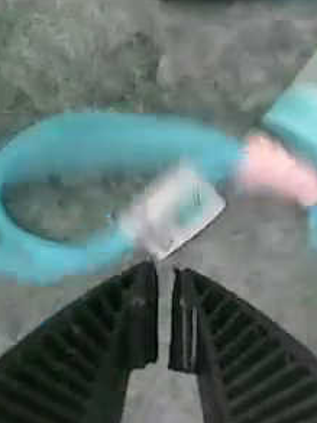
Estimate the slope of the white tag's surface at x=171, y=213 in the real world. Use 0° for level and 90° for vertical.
1 deg

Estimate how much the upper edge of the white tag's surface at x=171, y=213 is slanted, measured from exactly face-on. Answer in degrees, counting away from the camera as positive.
-4

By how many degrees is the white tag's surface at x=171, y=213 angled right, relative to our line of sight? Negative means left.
2

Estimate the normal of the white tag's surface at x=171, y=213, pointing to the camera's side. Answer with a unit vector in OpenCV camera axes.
(0.02, 0.07, -1.00)

